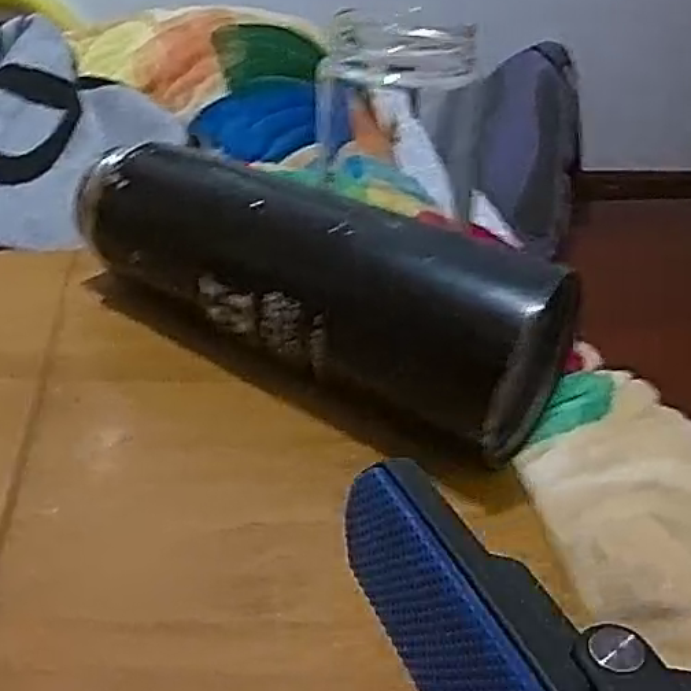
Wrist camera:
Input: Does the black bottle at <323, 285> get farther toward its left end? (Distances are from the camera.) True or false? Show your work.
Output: Ends: left <83, 185>; right <557, 388>
Axis, right to left (right, down, forward): (-0.79, -0.37, 0.49)
Result: True.
